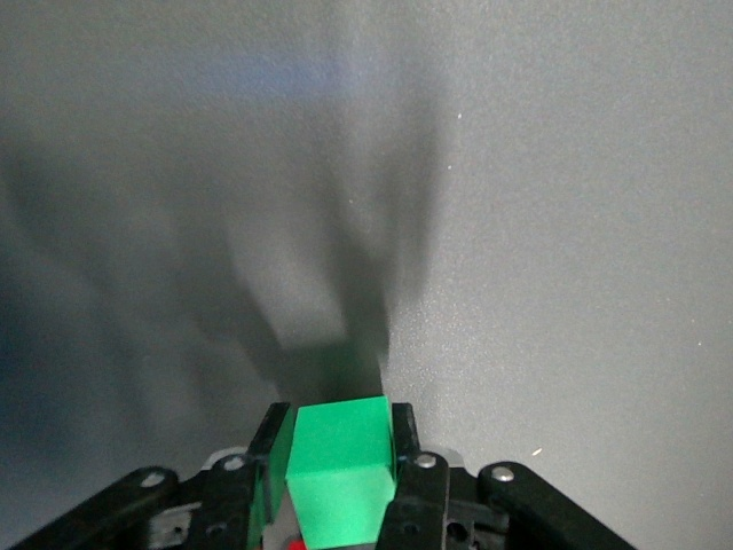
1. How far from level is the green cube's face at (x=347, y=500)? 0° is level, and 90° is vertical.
3 deg
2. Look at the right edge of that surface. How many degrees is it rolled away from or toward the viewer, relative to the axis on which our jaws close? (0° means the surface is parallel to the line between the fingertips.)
3 deg away from the viewer
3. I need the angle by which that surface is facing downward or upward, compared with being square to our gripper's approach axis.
16 deg downward
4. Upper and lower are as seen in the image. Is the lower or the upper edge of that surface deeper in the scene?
the lower edge
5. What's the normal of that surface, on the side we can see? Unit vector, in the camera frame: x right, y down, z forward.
(0.04, 0.35, -0.93)
